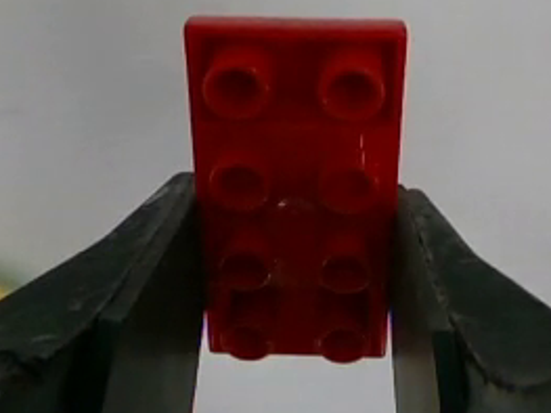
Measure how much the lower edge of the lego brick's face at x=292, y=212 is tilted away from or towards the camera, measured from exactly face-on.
away from the camera by 34 degrees
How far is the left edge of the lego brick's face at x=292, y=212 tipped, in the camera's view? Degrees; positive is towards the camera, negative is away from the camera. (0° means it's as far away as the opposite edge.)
-1
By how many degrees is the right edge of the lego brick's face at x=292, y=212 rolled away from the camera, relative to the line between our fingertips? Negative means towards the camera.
2
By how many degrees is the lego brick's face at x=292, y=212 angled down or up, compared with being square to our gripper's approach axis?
up by 24 degrees
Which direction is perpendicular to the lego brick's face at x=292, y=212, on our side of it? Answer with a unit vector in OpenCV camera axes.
[-0.03, 0.55, -0.84]
